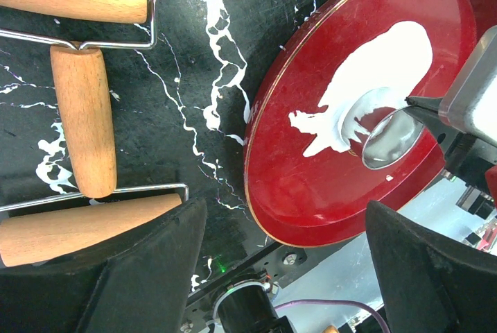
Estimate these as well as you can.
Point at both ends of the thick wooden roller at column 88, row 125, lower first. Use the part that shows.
column 99, row 197 and column 76, row 47
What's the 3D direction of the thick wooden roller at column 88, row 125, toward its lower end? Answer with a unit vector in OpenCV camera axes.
(-0.14, 0.82, 0.55)
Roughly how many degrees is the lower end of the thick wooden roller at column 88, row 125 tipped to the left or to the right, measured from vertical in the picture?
right by 9°
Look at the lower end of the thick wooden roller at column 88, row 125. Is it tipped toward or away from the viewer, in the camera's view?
away
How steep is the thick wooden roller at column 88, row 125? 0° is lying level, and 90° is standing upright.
2°
